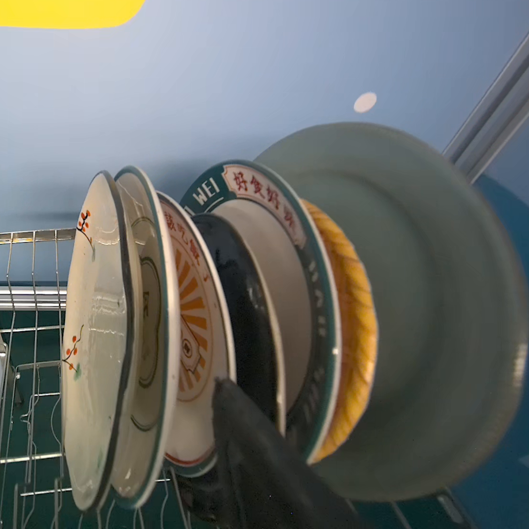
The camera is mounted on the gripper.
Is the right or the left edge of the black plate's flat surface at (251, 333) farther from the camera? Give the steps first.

Normal (right, down, forward): x=-0.59, y=-0.13, z=-0.80
Result: The left edge.

